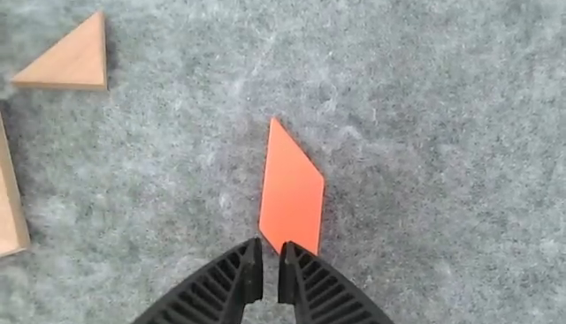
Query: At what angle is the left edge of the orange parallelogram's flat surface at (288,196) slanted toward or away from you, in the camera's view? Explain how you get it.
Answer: Normal (right, down, forward): x=0.04, y=-0.19, z=-0.98
Result: 3° toward me
